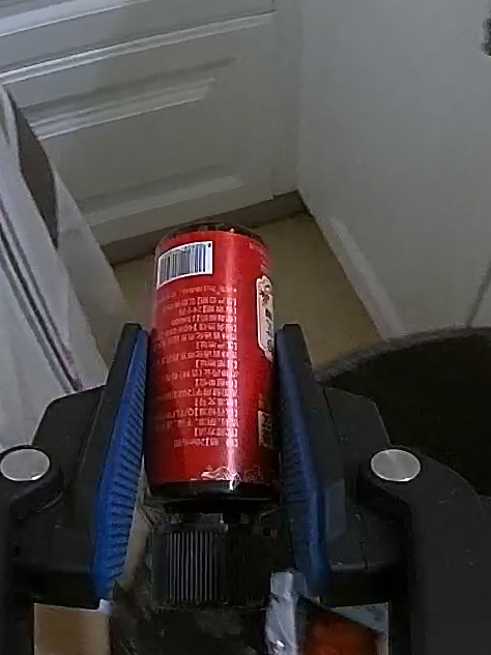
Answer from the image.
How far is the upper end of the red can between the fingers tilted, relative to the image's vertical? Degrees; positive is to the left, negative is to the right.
-1
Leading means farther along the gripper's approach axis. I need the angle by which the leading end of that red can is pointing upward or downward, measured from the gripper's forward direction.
up by 41 degrees
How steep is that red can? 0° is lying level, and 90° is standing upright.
12 degrees
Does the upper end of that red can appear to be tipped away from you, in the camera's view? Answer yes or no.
yes
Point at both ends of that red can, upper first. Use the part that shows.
<214, 226> and <210, 499>
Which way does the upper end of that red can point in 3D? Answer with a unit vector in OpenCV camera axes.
(-0.01, -0.93, 0.37)
